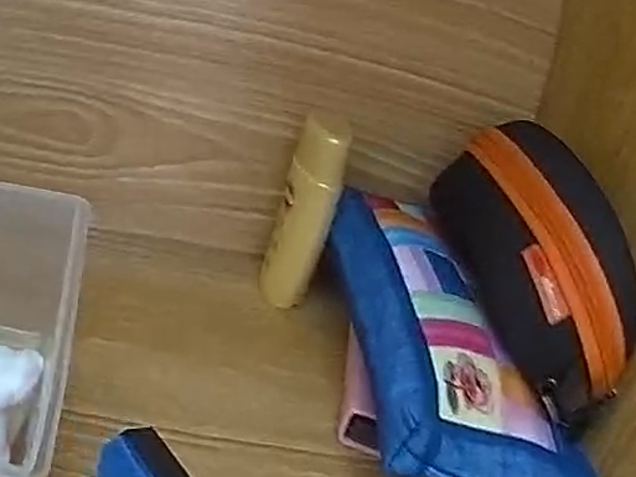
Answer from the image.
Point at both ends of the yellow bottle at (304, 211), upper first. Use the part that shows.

(329, 116) and (275, 306)

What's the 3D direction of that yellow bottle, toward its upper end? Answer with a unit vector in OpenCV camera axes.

x=0.29, y=-0.86, z=-0.41

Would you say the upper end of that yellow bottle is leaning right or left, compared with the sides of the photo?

Right.

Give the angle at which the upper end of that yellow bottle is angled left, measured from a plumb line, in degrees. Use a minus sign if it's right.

1

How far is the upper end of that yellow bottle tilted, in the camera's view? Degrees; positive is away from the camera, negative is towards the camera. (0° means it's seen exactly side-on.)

-23

